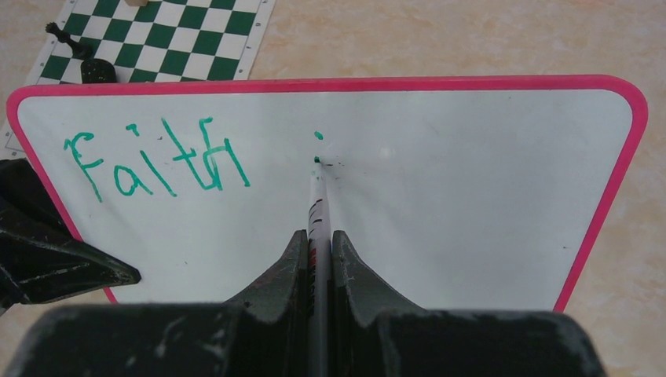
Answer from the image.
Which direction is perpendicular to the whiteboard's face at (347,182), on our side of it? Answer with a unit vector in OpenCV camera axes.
x=-0.14, y=0.54, z=-0.83
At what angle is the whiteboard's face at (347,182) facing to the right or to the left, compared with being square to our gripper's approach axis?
9 degrees to the left
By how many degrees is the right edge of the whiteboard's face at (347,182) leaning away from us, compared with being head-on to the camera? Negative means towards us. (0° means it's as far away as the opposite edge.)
-7
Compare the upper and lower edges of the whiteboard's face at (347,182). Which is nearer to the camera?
the upper edge
